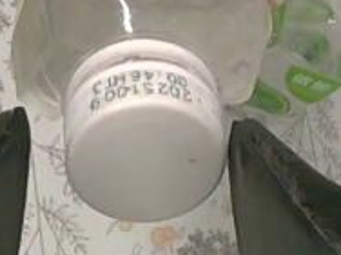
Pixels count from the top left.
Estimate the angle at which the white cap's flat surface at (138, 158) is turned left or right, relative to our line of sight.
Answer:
right by 2°
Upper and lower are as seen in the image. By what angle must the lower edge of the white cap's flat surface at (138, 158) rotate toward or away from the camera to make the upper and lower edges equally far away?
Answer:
turn it toward the camera by 43°
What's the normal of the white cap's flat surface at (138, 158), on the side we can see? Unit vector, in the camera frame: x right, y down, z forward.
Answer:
(0.06, 0.65, -0.76)
